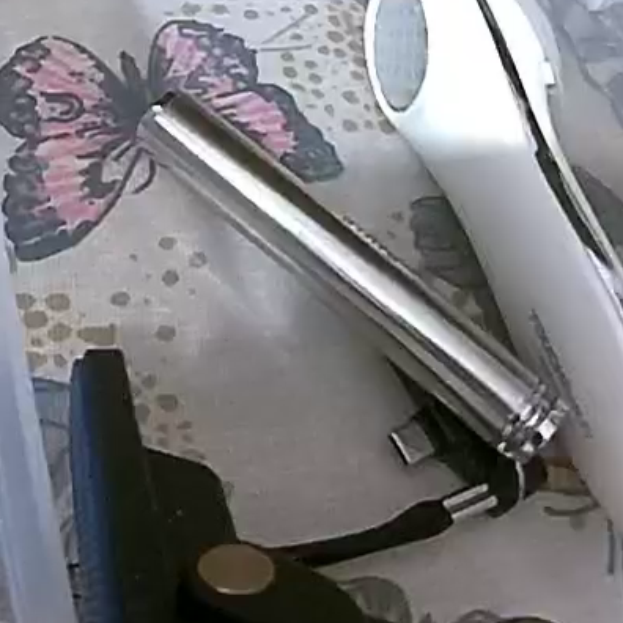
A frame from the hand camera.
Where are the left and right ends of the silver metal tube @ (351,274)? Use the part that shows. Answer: (149,109) and (547,440)
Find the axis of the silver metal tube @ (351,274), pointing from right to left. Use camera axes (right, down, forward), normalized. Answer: (-0.76, -0.64, 0.11)
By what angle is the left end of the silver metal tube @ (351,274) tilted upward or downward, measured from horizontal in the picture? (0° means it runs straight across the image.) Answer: Upward by 40°
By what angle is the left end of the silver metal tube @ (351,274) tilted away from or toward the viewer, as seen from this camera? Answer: Away from the viewer by 6°
